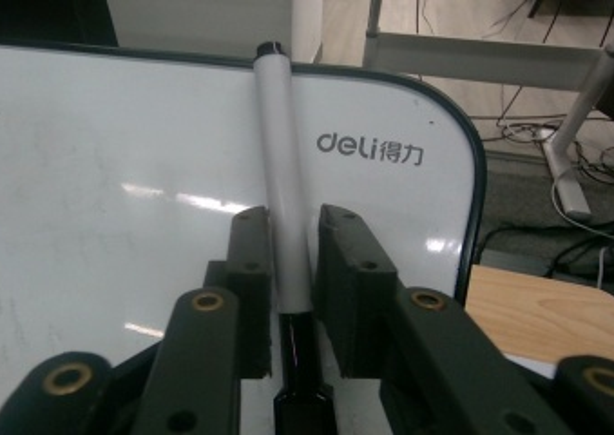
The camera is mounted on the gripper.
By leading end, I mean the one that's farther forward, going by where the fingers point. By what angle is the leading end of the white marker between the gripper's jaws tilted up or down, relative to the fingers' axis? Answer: 69 degrees up
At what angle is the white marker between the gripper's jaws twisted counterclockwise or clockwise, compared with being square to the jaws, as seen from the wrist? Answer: 6 degrees counterclockwise
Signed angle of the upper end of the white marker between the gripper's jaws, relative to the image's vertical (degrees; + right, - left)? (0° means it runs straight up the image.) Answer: -6
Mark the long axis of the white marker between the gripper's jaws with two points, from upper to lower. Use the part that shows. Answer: x=270, y=42 and x=298, y=312
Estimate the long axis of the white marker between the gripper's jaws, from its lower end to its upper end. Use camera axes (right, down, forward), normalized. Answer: (-0.10, -0.99, 0.05)
